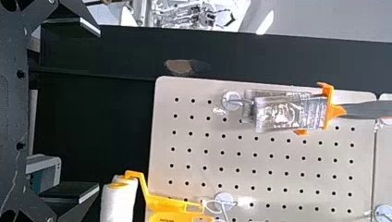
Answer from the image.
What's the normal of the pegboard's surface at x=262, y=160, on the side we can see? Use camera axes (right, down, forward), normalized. (0.00, -0.03, -1.00)
